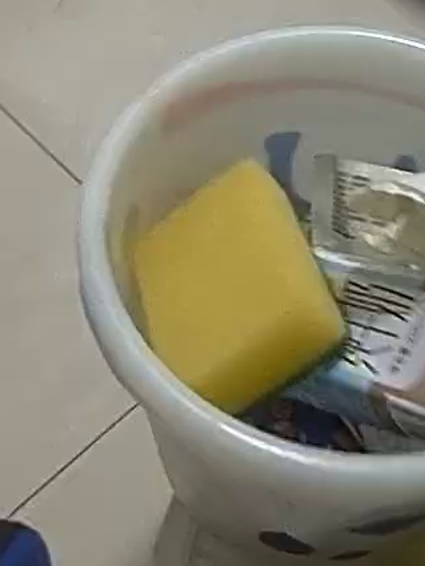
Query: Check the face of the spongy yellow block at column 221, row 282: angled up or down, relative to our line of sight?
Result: Up
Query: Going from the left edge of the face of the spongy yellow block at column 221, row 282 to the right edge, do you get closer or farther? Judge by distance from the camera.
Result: Closer
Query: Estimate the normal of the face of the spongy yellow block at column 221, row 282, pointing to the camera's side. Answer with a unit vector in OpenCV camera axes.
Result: [-0.50, -0.53, -0.68]
